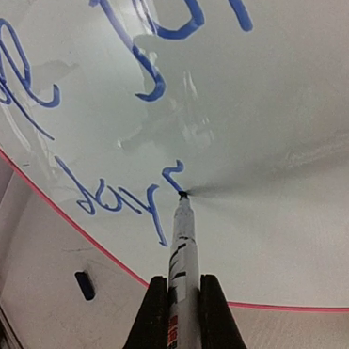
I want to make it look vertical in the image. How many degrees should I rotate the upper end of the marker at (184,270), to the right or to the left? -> Turn it 1° to the left
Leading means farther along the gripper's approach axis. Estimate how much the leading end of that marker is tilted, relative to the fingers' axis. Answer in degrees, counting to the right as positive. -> 0
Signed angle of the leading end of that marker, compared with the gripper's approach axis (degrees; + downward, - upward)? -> 12
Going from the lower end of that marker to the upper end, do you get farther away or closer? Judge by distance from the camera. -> Farther away
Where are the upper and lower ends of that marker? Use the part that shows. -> (185,192) and (183,348)
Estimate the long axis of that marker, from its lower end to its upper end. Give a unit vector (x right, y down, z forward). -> [0.04, -0.39, 0.92]
